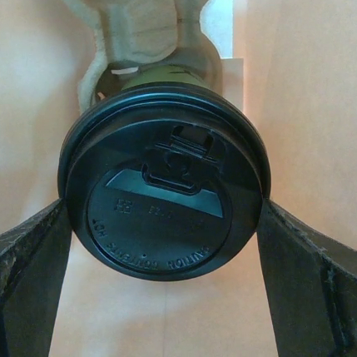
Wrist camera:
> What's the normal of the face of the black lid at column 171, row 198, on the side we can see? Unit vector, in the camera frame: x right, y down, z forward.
[0.04, 0.39, -0.92]
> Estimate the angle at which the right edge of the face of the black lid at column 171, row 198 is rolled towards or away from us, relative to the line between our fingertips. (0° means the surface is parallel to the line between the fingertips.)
away from us by 2°
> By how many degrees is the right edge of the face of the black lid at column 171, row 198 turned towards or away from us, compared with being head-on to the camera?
away from us by 2°
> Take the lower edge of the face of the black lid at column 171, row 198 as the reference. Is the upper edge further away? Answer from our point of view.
no
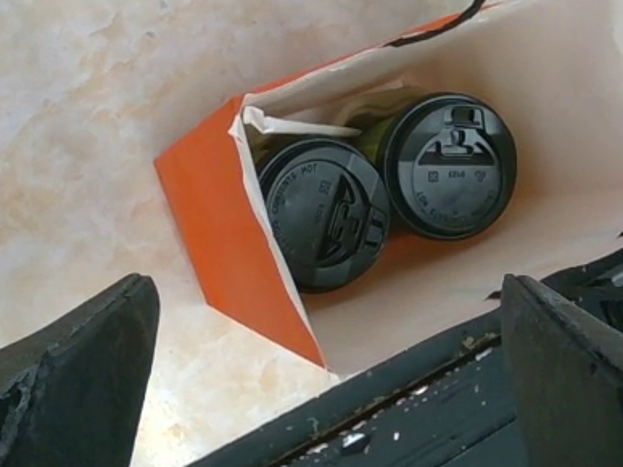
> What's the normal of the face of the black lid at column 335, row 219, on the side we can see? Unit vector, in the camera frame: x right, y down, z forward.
[0.34, 0.14, -0.93]
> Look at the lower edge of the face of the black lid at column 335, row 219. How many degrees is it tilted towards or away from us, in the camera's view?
away from us by 7°
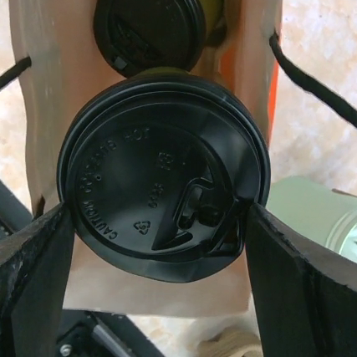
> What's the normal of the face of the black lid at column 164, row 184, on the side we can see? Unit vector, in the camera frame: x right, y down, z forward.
[0.03, 0.28, -0.96]
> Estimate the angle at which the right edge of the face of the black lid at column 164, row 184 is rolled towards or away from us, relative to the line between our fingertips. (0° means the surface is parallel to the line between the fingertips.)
0°
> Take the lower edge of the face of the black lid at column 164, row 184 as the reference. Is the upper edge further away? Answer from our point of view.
no
